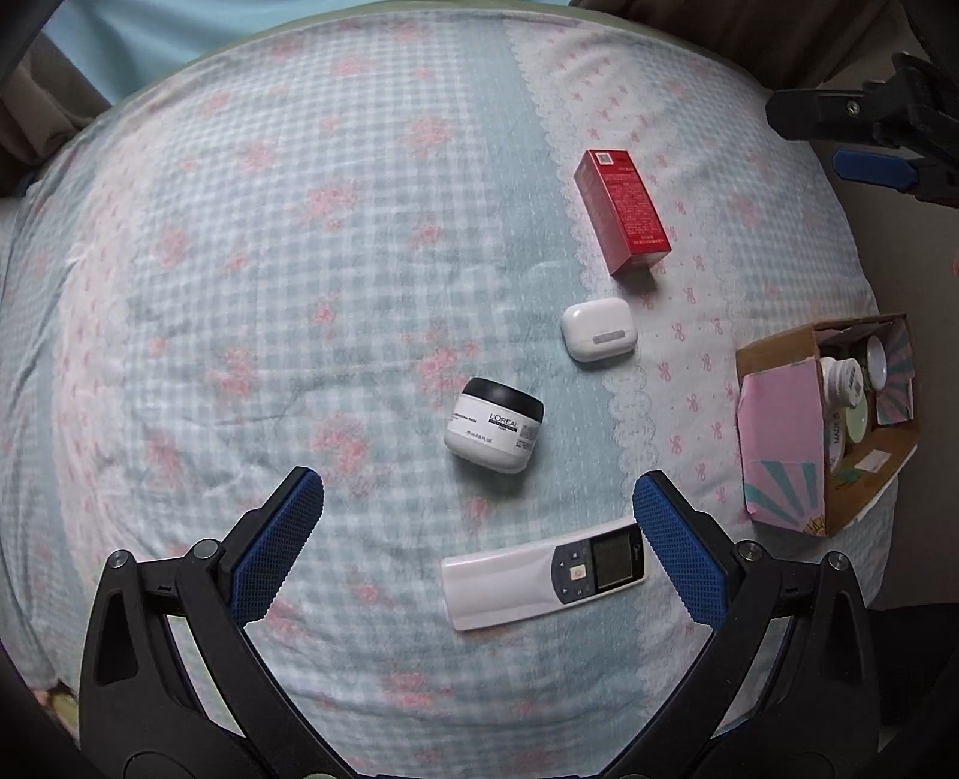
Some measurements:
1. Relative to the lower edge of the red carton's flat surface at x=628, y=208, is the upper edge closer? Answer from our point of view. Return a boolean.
false
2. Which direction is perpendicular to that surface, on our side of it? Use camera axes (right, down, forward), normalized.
x=0.06, y=-0.09, z=-0.99
